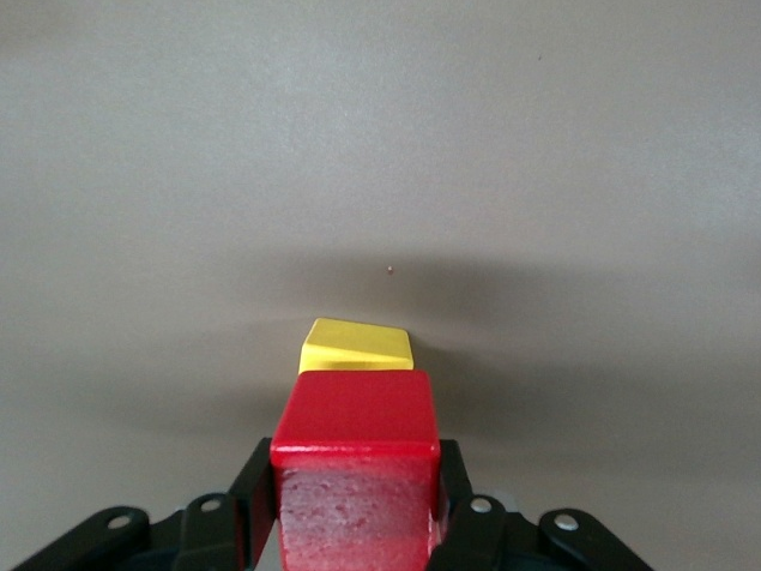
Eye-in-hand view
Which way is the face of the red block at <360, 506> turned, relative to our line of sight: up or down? down
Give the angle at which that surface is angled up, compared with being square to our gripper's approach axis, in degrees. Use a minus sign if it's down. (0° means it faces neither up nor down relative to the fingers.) -9
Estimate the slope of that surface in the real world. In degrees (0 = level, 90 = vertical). 3 degrees
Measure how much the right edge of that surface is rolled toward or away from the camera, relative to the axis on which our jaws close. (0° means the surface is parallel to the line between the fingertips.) away by 1 degree
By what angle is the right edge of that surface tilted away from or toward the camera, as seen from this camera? toward by 3 degrees
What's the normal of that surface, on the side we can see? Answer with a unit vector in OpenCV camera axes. x=0.00, y=0.24, z=-0.97
